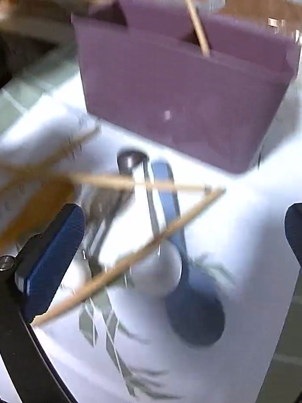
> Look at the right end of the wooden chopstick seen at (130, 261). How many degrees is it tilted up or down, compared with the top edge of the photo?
36° up
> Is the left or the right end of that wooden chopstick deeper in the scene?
right
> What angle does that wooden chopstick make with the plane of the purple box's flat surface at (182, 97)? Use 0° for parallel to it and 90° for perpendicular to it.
68°
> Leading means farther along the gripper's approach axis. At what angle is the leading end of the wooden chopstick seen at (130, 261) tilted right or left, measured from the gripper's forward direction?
48° right
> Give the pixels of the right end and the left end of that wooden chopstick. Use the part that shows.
(223, 187) and (34, 324)
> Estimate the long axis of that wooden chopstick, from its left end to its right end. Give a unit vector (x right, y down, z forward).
x=0.77, y=-0.55, z=0.31
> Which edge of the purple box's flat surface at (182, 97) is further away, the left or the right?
left
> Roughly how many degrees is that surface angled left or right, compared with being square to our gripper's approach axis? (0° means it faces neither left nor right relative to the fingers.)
26° left
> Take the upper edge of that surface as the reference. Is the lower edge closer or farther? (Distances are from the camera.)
farther
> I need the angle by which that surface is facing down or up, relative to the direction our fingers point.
25° down
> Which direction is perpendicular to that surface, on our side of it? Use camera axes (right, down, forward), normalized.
x=-0.47, y=0.74, z=-0.47
